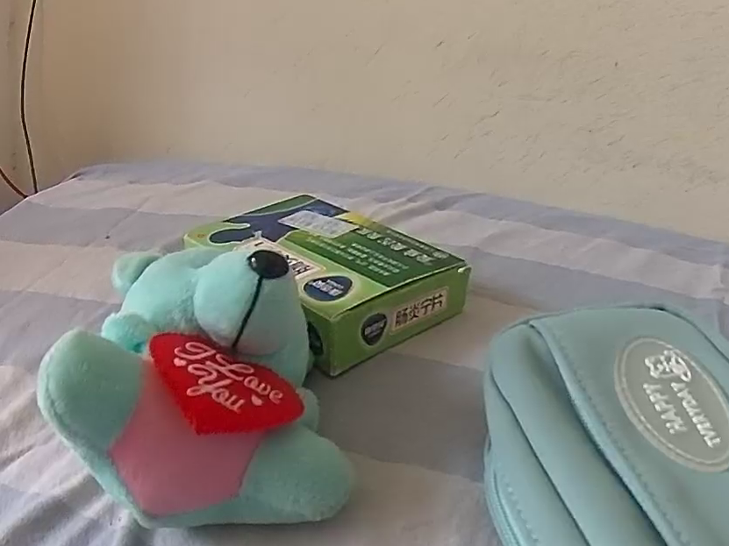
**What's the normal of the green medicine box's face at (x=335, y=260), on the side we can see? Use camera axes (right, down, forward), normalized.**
[0.02, -0.91, -0.42]

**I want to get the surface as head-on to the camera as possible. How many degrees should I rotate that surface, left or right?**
0°

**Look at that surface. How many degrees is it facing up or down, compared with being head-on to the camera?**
Up by 66°

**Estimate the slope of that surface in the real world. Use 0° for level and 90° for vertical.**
2°

